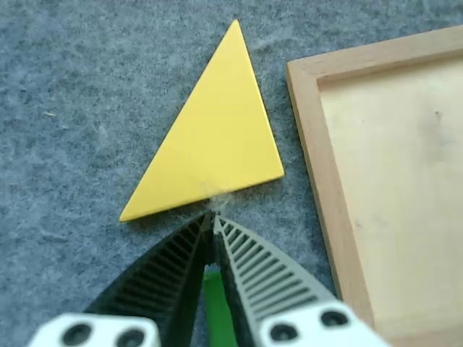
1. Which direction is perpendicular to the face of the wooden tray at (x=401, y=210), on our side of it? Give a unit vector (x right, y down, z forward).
[-0.03, -0.09, -1.00]
